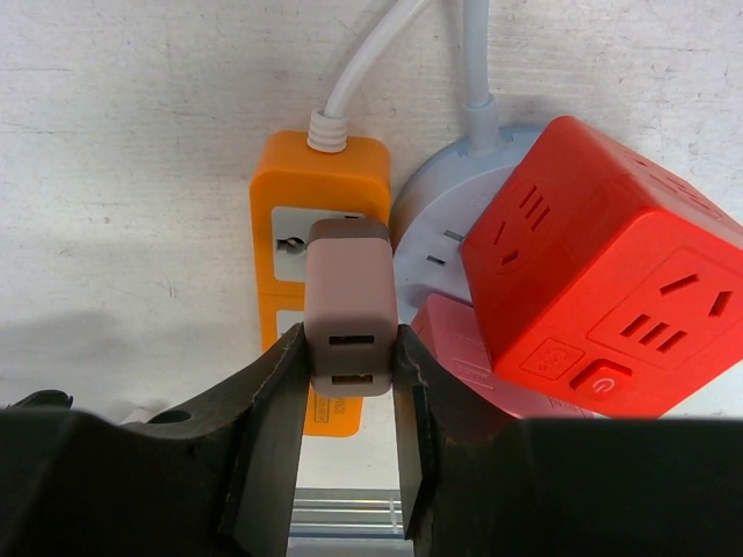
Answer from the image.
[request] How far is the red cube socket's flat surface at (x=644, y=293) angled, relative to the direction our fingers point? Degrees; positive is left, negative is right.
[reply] 0
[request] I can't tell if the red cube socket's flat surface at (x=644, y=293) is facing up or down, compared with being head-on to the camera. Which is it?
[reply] down
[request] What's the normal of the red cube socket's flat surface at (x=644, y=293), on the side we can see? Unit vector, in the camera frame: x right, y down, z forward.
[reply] x=-0.01, y=0.60, z=-0.80
